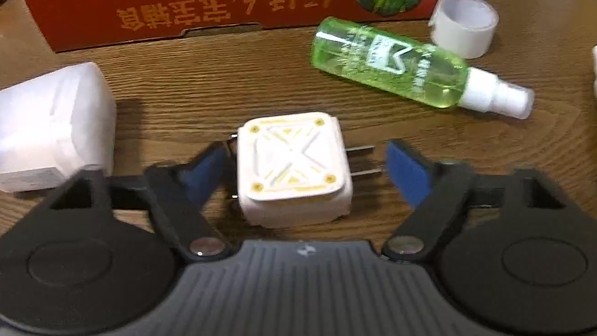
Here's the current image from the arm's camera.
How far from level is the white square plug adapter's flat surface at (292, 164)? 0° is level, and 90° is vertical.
1°
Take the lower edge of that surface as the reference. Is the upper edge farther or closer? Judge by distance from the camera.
farther
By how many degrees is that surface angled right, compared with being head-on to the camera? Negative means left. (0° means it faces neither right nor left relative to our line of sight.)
-5
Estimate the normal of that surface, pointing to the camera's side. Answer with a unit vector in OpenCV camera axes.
x=-0.05, y=-0.48, z=-0.87
